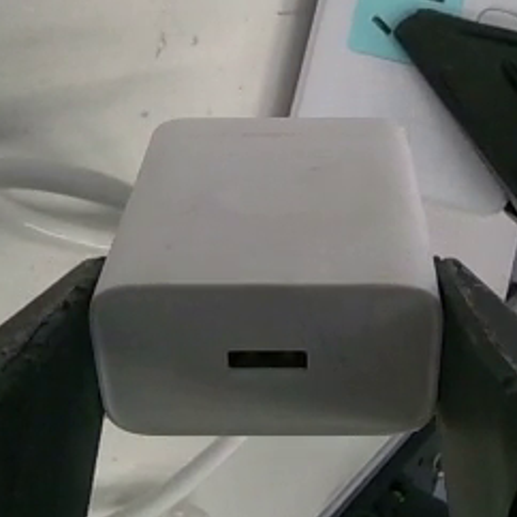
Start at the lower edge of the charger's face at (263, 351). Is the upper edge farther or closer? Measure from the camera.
Closer

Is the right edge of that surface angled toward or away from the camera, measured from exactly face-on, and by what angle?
Toward by 4°

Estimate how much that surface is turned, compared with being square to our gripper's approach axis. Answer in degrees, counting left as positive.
1

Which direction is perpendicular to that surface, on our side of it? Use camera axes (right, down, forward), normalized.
x=-0.06, y=0.54, z=-0.84

